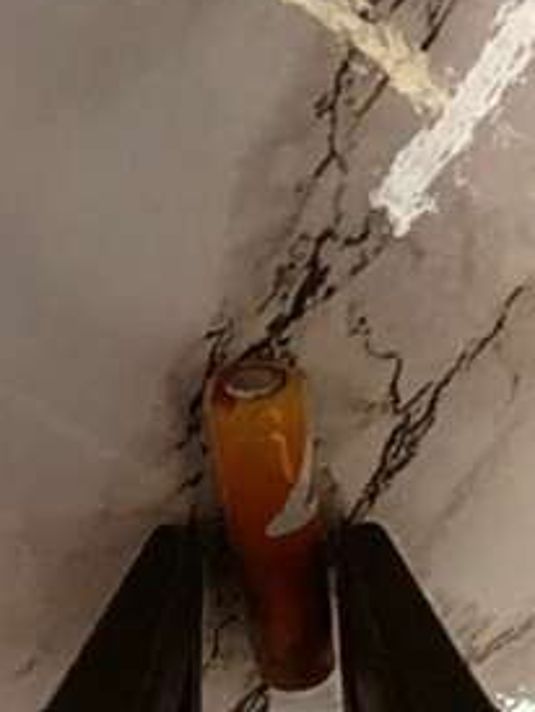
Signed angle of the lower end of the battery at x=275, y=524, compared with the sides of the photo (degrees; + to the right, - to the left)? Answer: 9
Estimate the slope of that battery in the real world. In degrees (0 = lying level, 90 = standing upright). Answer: 1 degree
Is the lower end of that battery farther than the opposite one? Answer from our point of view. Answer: yes
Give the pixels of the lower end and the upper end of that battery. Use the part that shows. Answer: x=301, y=690 and x=250, y=359
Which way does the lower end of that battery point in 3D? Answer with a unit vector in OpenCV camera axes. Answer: (0.12, 0.87, 0.48)
